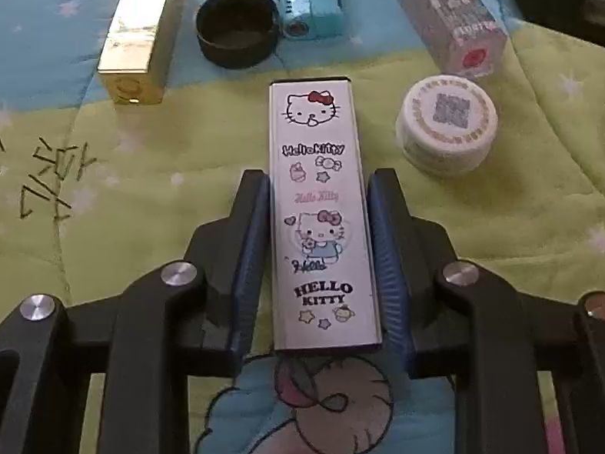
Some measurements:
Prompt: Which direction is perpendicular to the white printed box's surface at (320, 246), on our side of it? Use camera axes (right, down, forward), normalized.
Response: [-0.04, -0.24, -0.97]

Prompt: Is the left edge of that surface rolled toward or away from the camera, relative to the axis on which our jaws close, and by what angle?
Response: away by 1°

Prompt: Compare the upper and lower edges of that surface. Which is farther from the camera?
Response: upper

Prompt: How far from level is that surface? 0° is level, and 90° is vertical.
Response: 6°

